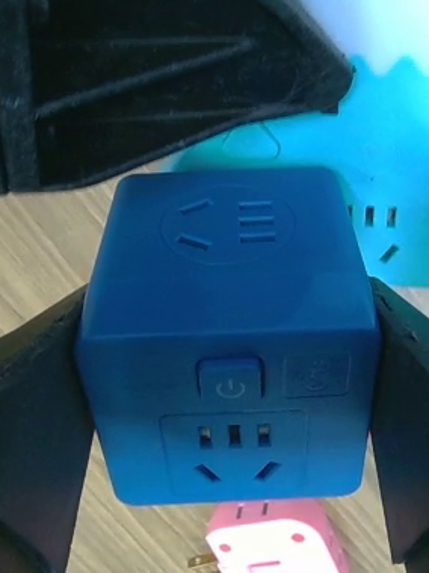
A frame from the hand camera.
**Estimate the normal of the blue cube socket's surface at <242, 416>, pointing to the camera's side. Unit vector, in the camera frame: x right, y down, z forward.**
x=-0.03, y=0.60, z=-0.80

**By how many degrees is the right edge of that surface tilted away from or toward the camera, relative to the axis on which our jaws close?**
2° away from the camera

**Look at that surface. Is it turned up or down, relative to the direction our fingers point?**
Up

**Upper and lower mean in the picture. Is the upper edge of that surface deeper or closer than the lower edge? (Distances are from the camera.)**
Closer

